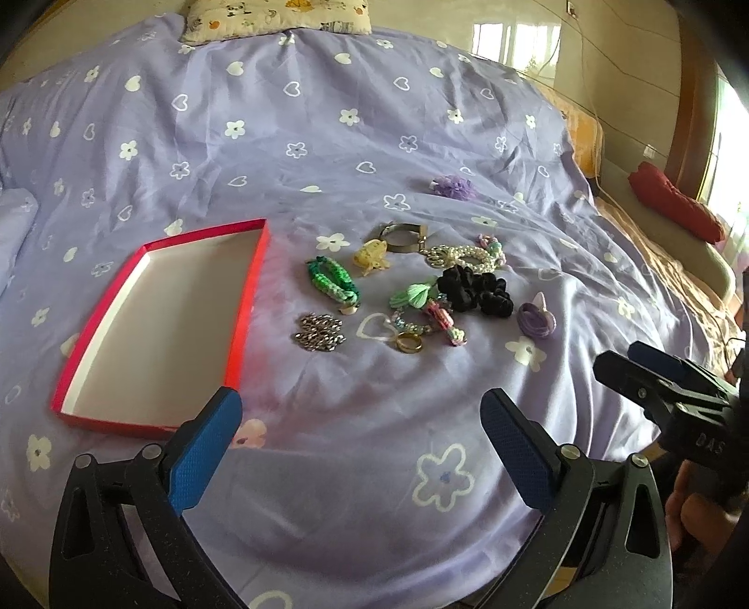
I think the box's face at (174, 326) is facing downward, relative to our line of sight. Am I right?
No
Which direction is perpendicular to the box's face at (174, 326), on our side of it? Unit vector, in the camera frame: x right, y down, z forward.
x=0.01, y=-0.72, z=-0.70
